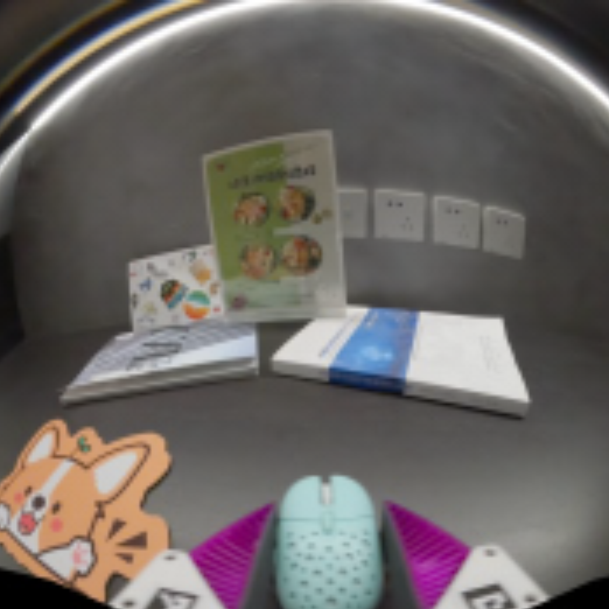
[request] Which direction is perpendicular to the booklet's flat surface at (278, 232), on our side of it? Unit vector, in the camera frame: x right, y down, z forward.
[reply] x=-0.18, y=0.26, z=-0.95
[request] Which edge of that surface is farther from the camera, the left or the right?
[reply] left
